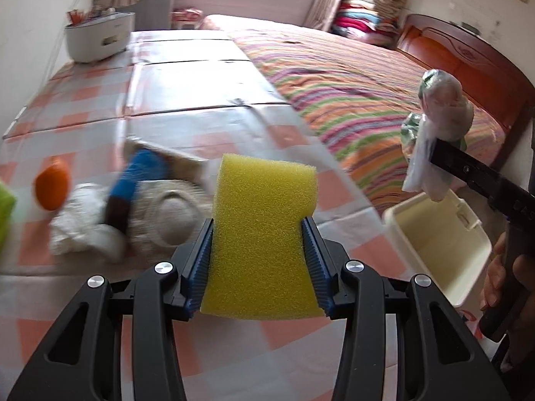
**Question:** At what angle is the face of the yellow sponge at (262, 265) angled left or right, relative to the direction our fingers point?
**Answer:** 7 degrees right

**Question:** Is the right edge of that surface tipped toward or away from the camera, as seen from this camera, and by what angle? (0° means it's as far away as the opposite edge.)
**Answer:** 7 degrees away

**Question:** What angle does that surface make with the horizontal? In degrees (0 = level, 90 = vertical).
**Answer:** 21 degrees

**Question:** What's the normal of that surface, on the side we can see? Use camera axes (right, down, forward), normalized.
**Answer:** (0.14, -0.30, -0.94)

